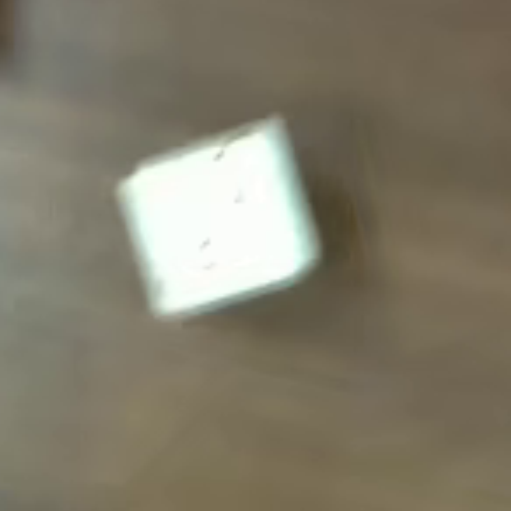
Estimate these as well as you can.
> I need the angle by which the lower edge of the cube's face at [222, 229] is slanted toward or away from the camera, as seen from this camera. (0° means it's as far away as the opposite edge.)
toward the camera by 3 degrees
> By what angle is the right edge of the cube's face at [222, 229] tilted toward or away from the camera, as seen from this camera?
toward the camera by 4 degrees
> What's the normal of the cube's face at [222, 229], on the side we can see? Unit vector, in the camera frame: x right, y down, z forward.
(-0.05, -0.03, -1.00)
